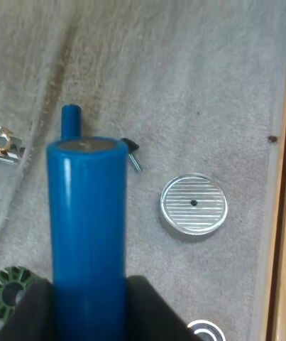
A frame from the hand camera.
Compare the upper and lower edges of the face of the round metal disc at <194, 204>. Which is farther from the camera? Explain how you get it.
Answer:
Normal (right, down, forward): [0.03, -0.35, -0.94]
Result: Upper
